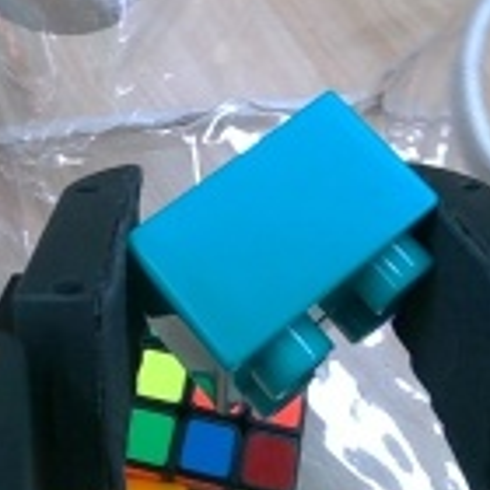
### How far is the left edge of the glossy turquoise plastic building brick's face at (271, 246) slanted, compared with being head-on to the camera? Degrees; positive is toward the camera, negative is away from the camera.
5

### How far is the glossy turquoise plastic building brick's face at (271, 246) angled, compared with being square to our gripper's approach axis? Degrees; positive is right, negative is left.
0

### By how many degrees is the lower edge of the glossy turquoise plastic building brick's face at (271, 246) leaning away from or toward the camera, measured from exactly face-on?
17 degrees toward the camera

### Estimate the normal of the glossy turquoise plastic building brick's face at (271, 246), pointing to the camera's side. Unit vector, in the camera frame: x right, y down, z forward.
x=0.06, y=-0.29, z=-0.96

